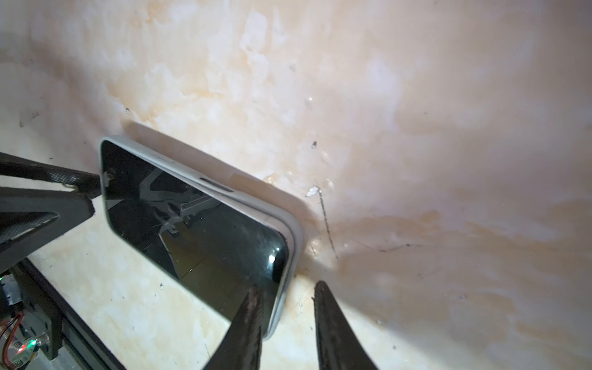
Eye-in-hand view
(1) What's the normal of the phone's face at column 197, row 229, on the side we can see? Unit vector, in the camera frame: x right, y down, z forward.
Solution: (-0.36, 0.22, -0.91)
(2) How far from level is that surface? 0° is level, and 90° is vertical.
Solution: 2°
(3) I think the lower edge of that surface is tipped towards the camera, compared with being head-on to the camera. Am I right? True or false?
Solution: false
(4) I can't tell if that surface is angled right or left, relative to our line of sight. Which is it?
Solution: left
